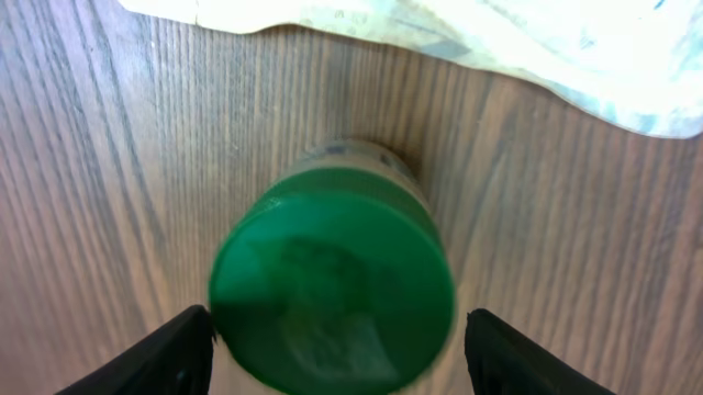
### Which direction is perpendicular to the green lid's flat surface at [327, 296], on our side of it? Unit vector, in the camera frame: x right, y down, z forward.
x=0.01, y=0.24, z=-0.97

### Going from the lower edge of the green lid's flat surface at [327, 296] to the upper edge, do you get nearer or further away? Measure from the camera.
Nearer

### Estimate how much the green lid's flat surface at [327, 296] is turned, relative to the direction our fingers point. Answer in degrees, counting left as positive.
0

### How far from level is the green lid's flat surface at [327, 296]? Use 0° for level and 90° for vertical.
6 degrees

